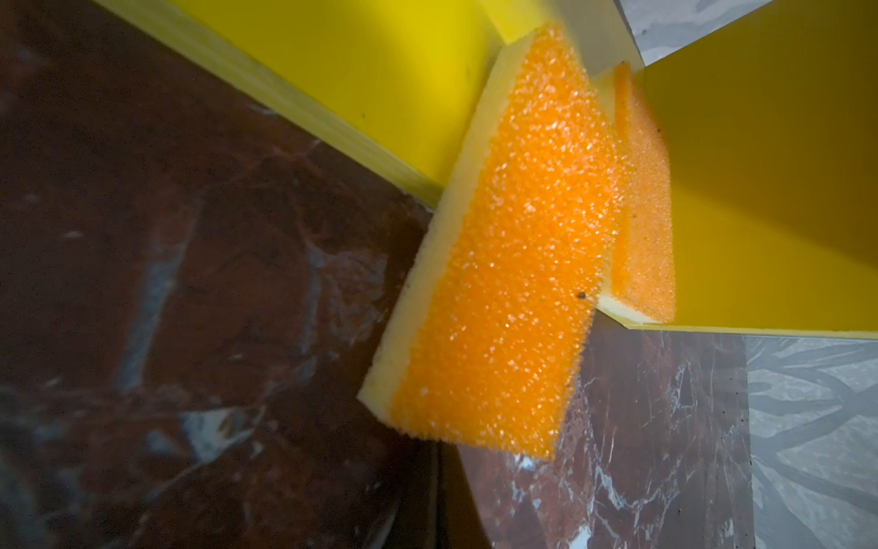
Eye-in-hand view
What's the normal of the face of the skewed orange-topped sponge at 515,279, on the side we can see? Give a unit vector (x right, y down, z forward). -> x=0.55, y=0.01, z=-0.84
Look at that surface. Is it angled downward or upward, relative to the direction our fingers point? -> up
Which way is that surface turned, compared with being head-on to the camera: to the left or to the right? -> right
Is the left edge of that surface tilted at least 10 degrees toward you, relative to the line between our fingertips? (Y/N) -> Y
